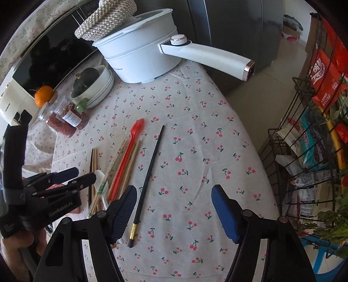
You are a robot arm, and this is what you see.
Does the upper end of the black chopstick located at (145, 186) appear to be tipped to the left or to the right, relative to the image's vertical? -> right
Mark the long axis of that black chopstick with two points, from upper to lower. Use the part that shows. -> (163, 125) and (130, 247)
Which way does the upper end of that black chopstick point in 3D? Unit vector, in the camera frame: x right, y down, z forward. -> (0.24, -0.88, 0.40)
